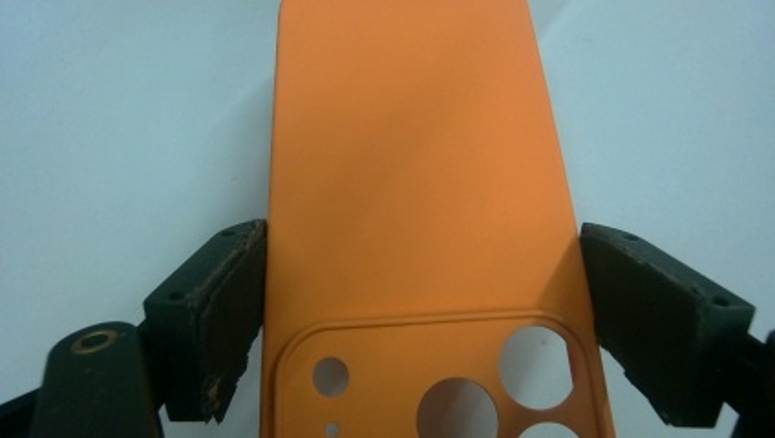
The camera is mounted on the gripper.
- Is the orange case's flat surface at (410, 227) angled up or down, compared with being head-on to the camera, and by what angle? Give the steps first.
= Normal (right, down, forward): (0.00, -0.33, -0.94)
Result: 18° up.
